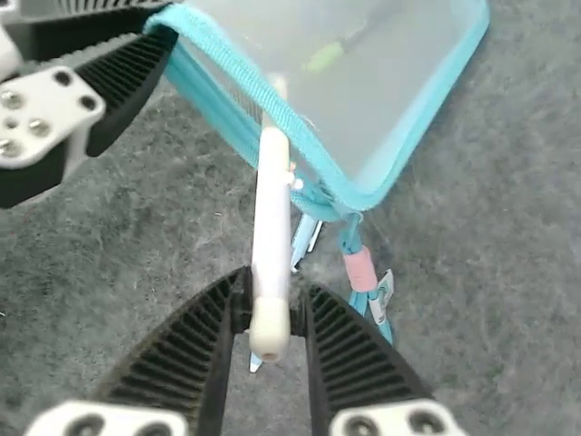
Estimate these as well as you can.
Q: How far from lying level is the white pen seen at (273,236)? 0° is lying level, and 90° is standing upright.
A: 34 degrees
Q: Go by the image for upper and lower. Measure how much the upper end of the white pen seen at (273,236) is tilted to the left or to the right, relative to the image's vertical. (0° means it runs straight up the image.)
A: 1 degree right
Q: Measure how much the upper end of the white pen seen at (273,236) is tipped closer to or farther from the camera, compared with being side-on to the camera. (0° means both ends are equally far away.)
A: 36 degrees farther
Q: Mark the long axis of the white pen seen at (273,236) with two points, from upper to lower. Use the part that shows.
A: (274,114) and (272,361)
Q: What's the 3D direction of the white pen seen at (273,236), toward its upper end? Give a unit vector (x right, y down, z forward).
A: x=-0.02, y=-0.82, z=0.58
